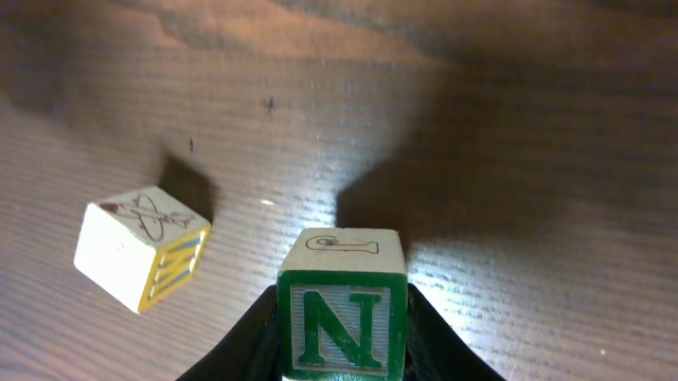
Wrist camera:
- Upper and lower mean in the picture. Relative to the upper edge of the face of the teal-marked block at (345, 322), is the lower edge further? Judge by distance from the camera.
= yes
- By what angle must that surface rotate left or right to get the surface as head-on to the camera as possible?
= turn it right by 5°
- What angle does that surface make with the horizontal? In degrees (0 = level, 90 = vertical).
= 12°
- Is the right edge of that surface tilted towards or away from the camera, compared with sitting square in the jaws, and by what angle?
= towards the camera by 6°
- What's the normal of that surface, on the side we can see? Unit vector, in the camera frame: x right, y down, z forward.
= (-0.10, 0.18, -0.98)
